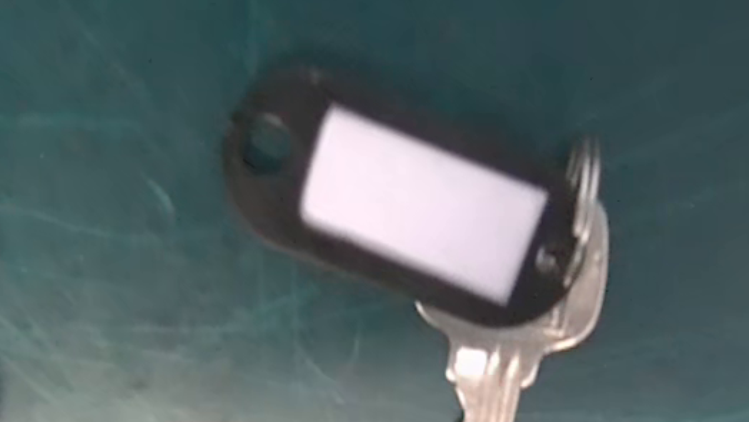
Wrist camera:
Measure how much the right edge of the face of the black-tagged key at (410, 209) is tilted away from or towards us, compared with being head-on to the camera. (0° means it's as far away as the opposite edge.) Away from us by 5°
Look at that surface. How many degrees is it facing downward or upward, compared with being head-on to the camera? Downward by 4°
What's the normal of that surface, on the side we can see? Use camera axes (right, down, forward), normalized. (0.05, 0.08, -1.00)
